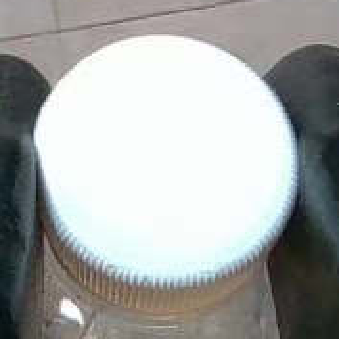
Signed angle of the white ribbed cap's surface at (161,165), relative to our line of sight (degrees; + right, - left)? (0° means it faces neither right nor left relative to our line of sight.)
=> 2
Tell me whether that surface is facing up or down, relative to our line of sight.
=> Up
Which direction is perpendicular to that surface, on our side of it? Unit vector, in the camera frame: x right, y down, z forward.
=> x=0.05, y=-0.38, z=-0.92
